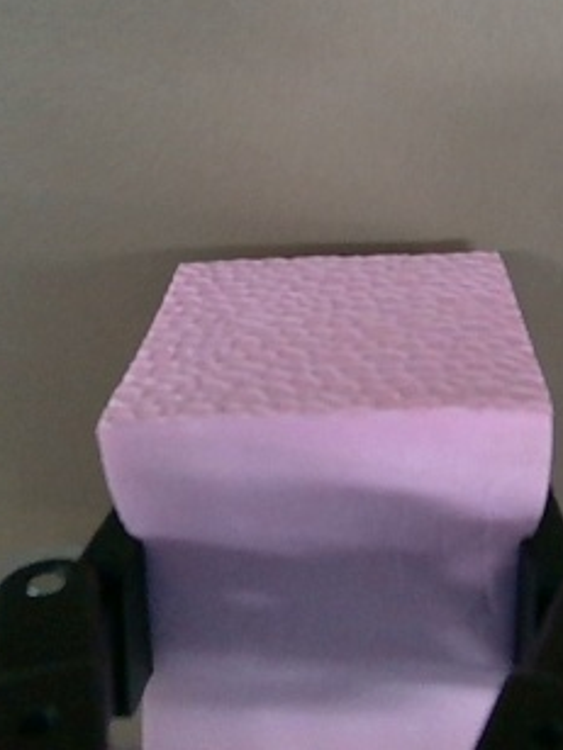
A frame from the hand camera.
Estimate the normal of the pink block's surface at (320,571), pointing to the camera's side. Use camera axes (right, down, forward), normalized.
(-0.07, 0.46, -0.89)
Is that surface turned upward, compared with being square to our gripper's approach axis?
no
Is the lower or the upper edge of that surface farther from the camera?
lower
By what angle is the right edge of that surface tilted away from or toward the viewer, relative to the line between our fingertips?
away by 3 deg
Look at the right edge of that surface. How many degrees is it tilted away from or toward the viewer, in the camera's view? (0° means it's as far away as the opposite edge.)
toward by 2 deg
